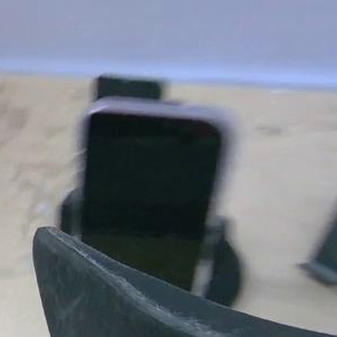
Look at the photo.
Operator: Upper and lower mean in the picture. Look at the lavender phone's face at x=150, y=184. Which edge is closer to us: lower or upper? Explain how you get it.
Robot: Normal (right, down, forward): (-0.07, 0.47, -0.88)
Result: upper
